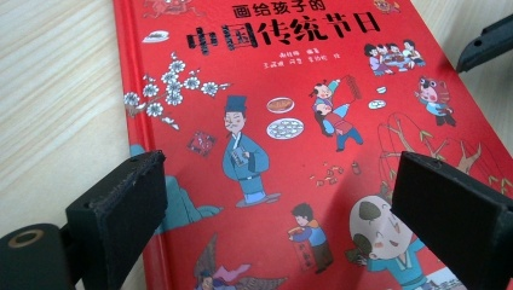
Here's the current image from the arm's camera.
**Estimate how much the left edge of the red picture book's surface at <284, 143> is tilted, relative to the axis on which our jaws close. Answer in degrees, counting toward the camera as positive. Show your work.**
Normal (right, down, forward): x=0.11, y=-0.36, z=-0.92
Line between the fingertips: x=1.00, y=0.00, z=0.00
Result: 6

